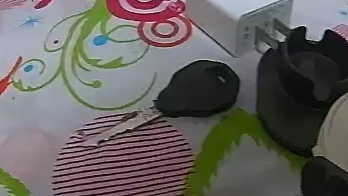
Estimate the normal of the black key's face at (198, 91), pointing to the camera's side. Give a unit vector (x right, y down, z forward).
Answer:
[-0.08, -0.64, -0.76]
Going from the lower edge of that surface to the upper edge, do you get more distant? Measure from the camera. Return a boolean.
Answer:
true
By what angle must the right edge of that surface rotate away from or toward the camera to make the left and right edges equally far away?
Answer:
turn it 2 degrees away from the camera
